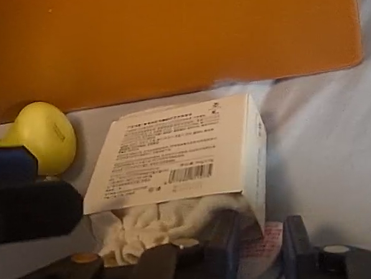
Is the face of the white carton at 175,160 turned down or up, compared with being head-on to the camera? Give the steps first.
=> Normal (right, down, forward): x=-0.38, y=-0.68, z=-0.63
Result: Up.
